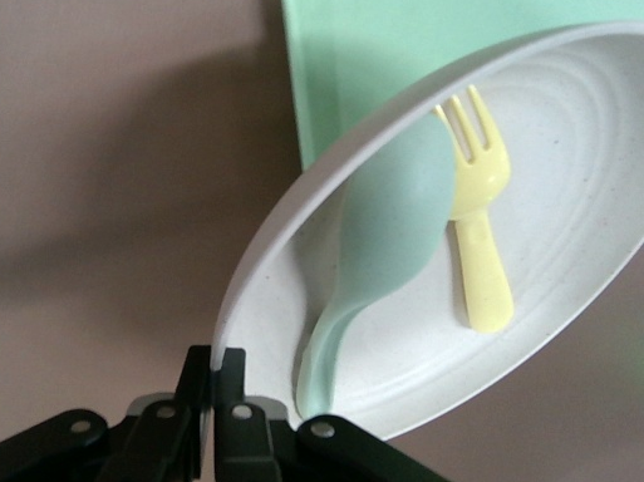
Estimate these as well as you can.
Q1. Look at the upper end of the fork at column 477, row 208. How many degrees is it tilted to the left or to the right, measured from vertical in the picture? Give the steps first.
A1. Ends: upper column 468, row 86; lower column 485, row 332
Result: left by 4 deg

